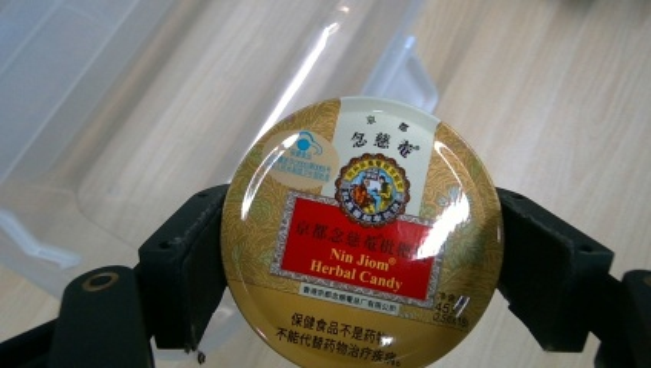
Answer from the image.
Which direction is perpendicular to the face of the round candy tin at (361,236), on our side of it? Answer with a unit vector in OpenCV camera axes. [-0.01, -0.05, -1.00]
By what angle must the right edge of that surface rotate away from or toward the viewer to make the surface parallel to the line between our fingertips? 0 deg
